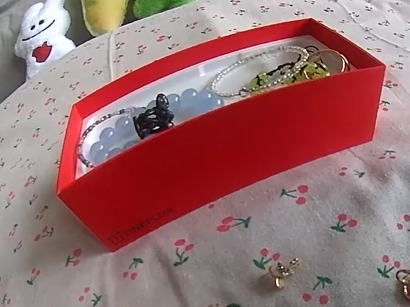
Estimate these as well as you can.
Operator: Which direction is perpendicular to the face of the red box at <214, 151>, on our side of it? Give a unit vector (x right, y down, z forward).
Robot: (0.24, 0.56, -0.80)
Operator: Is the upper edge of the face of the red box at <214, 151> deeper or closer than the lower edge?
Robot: Closer
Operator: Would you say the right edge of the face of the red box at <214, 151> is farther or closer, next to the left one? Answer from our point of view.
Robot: Farther
